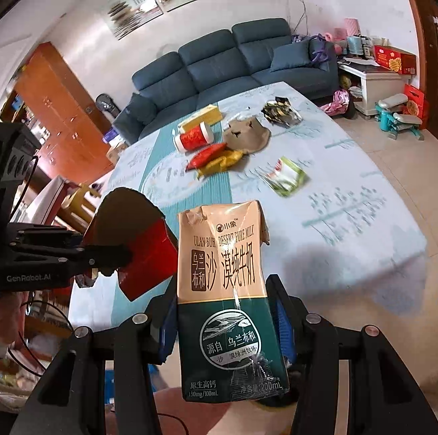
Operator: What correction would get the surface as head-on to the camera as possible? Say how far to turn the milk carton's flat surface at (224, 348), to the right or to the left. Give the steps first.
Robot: Normal (right, down, forward): (-0.13, -0.58, -0.80)
Result: turn it 6° to the right
